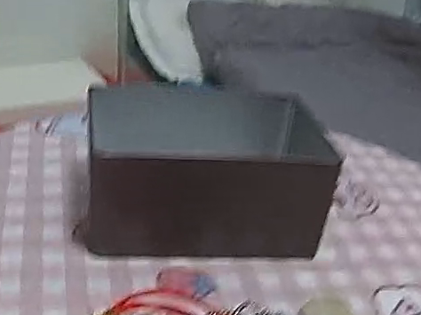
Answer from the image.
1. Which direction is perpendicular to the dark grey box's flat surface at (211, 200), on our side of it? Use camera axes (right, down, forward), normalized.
[0.19, 0.48, -0.85]
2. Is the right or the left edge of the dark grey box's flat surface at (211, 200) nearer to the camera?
the left edge
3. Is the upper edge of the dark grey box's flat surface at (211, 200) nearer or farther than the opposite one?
nearer
